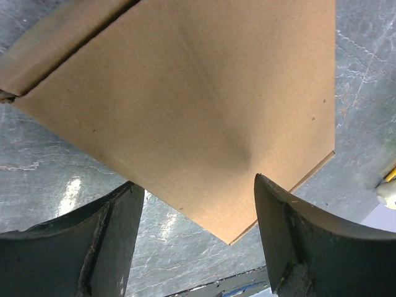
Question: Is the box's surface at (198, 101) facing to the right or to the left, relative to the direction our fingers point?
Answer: to the right

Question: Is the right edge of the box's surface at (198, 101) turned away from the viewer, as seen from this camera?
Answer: yep

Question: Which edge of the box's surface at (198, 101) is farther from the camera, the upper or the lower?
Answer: the lower edge

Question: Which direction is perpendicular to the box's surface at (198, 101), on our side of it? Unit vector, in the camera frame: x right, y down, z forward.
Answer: x=0.49, y=0.56, z=-0.67

